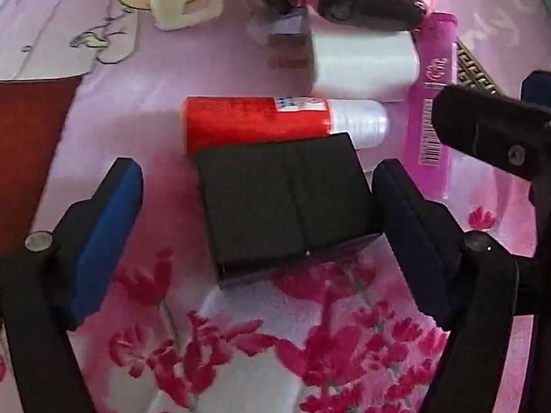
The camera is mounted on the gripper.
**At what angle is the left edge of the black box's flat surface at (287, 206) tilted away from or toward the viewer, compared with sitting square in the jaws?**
Toward the viewer by 5 degrees.

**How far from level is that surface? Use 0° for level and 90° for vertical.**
6 degrees.

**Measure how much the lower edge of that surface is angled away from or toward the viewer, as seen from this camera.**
Toward the viewer by 19 degrees.

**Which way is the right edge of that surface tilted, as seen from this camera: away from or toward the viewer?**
Away from the viewer.

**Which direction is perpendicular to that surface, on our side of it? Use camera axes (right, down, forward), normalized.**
[0.15, -0.32, -0.94]

